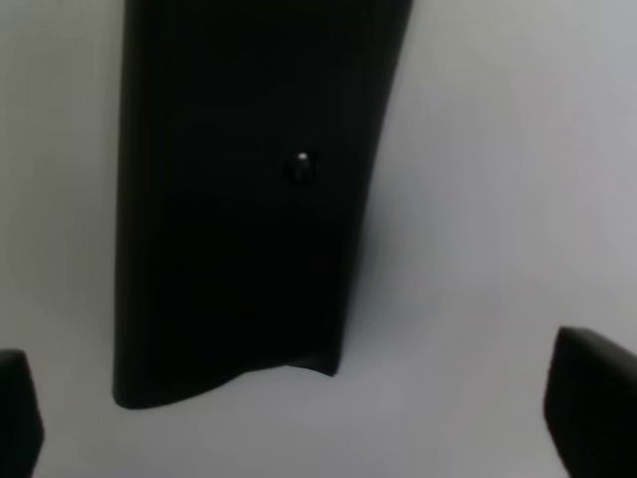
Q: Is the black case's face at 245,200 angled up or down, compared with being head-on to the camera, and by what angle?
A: down by 24 deg
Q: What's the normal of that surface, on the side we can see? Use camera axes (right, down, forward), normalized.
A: [0.09, 0.47, -0.88]
